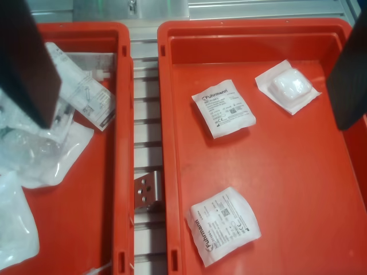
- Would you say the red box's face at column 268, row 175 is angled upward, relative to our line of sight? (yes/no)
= yes
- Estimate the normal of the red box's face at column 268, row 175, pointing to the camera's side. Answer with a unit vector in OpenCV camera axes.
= [0.04, -0.44, -0.90]
